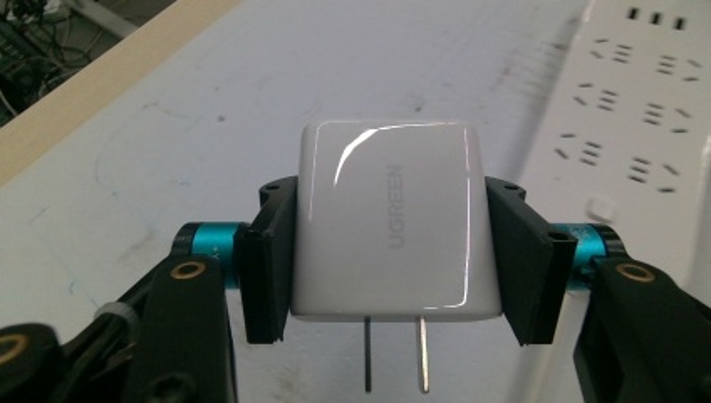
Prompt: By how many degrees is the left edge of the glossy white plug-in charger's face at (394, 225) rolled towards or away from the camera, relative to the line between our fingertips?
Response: away by 3 degrees

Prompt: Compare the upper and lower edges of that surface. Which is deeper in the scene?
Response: upper

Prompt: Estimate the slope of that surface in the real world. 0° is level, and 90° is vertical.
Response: 11 degrees

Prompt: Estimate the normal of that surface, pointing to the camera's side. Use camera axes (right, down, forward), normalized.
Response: [-0.05, -0.29, -0.96]

